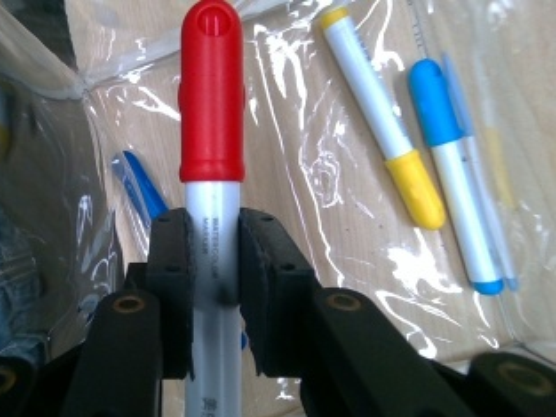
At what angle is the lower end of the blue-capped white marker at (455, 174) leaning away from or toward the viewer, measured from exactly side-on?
9 deg away.
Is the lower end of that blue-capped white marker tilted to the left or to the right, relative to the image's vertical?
Right.
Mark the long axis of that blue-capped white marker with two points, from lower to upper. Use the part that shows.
(491, 294) and (420, 60)
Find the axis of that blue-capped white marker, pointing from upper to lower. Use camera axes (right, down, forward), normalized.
(0.30, 0.95, 0.12)
